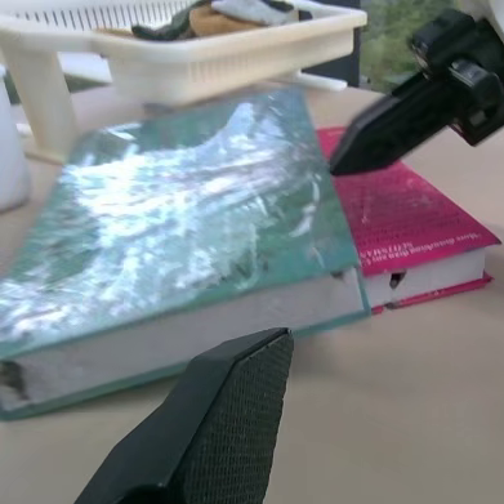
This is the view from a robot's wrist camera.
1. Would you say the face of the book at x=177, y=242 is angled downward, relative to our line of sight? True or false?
False.
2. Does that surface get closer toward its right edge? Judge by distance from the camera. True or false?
True.
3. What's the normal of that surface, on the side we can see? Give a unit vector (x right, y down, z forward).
[-0.24, -0.81, -0.54]
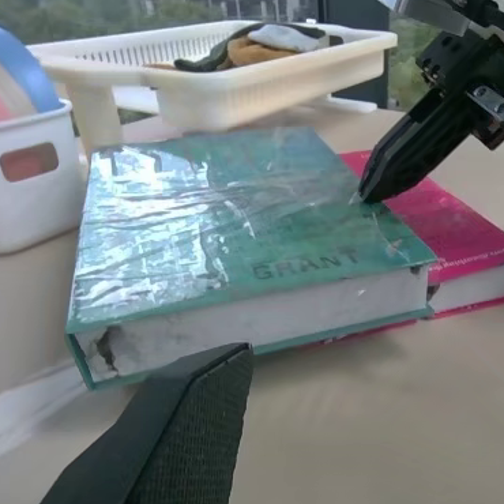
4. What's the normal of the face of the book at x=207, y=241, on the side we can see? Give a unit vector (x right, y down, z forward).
[-0.08, -0.89, -0.45]
